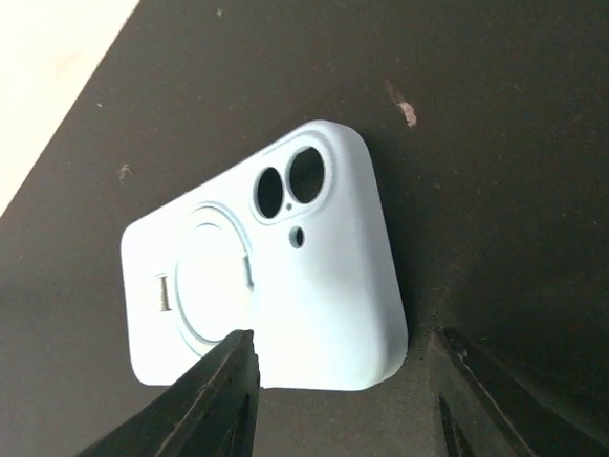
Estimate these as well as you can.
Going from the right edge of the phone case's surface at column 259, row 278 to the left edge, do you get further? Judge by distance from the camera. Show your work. Normal (right, down, forward): [-0.70, 0.01, -0.71]
Result: yes
